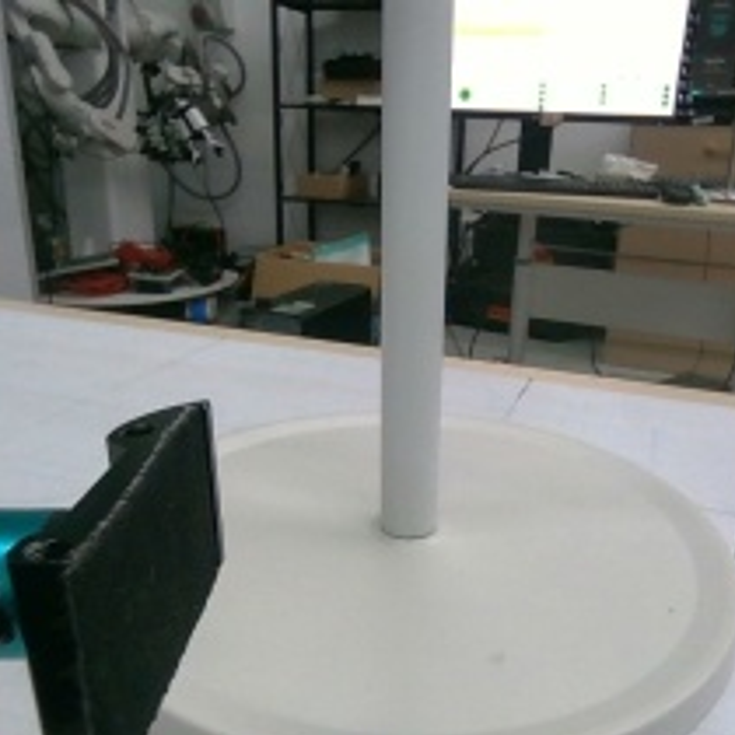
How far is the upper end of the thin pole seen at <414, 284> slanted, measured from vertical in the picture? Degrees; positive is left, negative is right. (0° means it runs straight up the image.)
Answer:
-1
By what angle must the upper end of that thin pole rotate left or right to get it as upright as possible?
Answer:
0°
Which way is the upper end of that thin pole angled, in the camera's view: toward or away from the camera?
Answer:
toward
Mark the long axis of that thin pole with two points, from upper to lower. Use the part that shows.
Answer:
<418, 1> and <410, 537>
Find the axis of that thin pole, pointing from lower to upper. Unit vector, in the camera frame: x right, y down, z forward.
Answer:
x=-0.01, y=-0.95, z=-0.30
